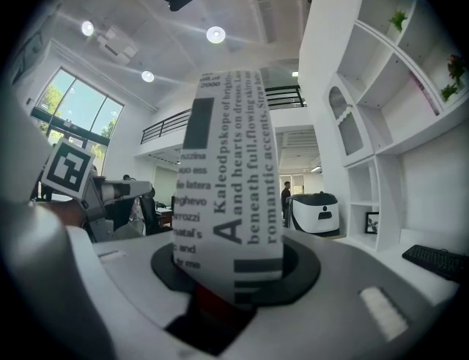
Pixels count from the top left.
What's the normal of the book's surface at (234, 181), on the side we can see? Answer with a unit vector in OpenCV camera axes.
(-0.02, -0.17, -0.99)
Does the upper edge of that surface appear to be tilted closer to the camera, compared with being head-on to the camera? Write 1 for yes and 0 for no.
0
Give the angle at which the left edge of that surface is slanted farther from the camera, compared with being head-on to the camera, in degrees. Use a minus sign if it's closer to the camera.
1
